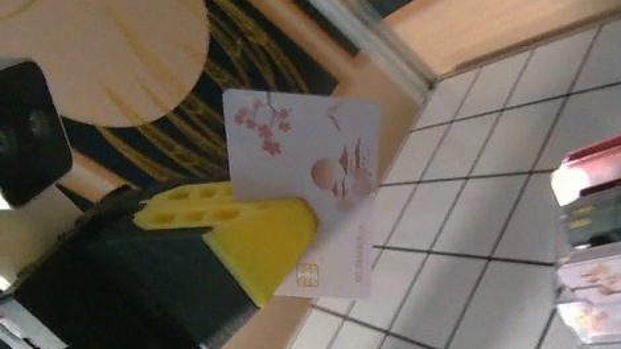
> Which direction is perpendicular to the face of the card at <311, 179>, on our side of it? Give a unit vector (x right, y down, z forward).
x=-0.16, y=0.37, z=-0.92
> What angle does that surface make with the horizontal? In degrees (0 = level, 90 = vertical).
80°
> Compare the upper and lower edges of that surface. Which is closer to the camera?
upper
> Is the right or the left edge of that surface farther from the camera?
left
